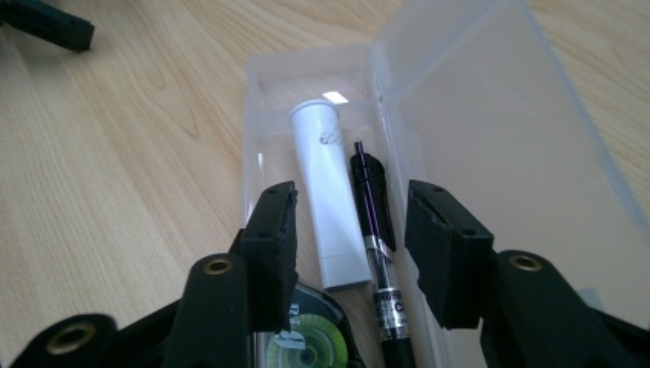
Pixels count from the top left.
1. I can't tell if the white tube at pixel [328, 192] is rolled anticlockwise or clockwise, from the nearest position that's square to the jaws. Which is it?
anticlockwise
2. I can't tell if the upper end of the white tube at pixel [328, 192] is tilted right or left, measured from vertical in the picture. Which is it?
left
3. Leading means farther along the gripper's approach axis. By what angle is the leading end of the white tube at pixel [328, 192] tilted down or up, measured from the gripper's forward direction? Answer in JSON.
{"direction": "up", "degrees": 51}
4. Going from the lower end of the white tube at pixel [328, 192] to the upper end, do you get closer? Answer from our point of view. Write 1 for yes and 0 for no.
0
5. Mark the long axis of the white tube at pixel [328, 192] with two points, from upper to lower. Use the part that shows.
[310, 100] and [346, 286]
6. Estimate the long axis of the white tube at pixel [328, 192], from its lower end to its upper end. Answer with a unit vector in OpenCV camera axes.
[-0.17, -0.92, 0.36]
